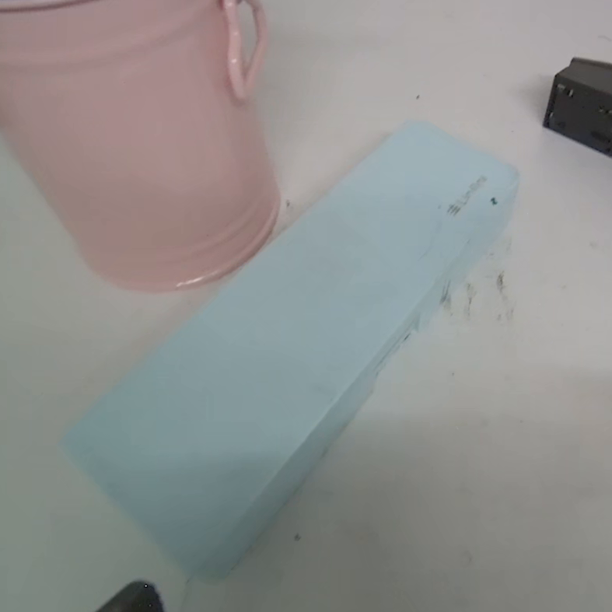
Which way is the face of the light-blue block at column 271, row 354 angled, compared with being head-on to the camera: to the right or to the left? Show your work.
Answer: Normal (right, down, forward): x=-0.16, y=-0.56, z=-0.81
Result: to the left
